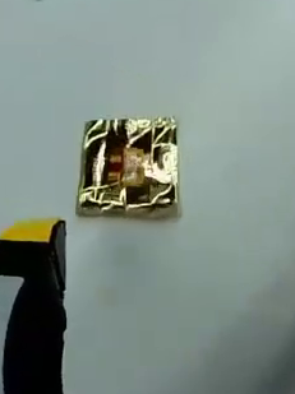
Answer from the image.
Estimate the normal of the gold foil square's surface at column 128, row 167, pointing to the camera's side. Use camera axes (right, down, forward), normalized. [-0.21, -0.18, -0.96]
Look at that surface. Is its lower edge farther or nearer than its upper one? Nearer
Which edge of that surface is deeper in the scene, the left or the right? Left
